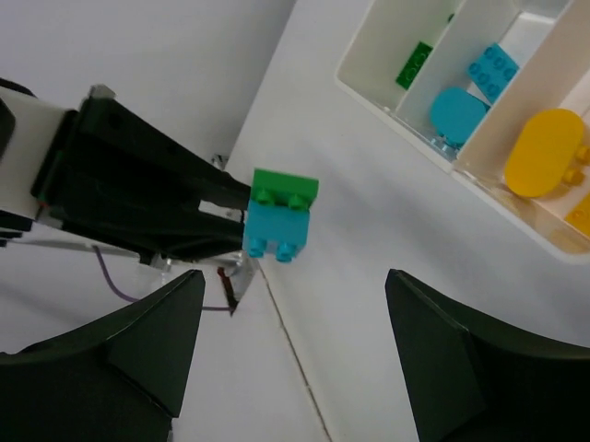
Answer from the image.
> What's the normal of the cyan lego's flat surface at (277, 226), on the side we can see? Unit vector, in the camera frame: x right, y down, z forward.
[-0.04, -0.18, -0.98]
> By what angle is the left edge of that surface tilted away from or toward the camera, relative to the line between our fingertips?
2° away
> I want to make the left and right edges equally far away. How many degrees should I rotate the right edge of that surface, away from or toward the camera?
turn it 5° away from the camera
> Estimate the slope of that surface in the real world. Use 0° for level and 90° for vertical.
54°
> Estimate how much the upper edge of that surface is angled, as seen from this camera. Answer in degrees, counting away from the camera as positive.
9
